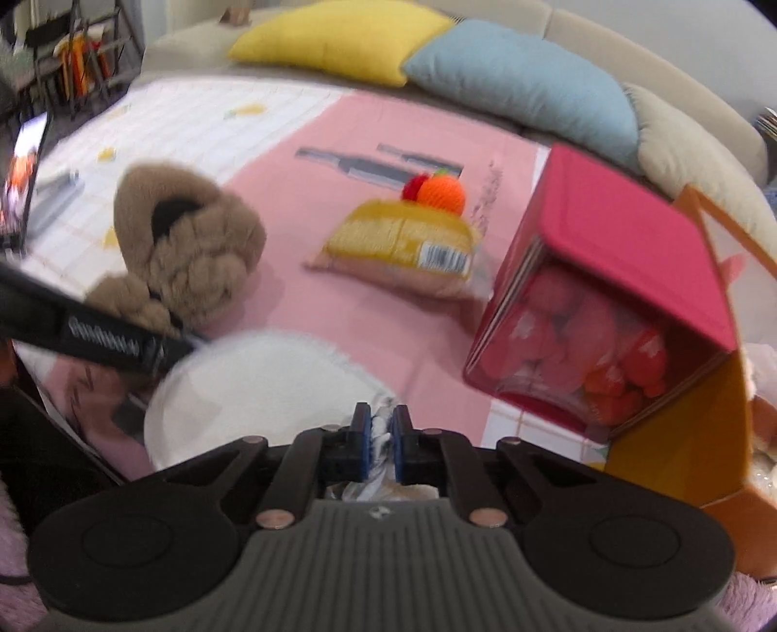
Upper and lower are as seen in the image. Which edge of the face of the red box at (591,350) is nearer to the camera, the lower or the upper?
upper
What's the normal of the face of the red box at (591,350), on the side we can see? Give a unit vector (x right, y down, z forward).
(-0.40, 0.66, -0.64)
